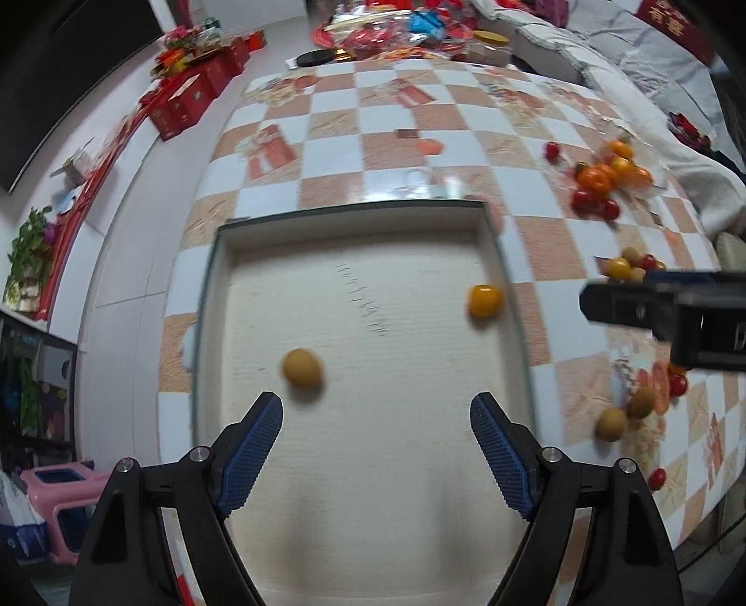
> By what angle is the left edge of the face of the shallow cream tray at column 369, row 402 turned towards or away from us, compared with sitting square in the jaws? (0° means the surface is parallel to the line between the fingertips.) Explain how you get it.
Normal (right, down, forward): [-0.05, -0.37, -0.93]
Line between the fingertips: [1.00, 0.01, 0.00]
Result: 3° away
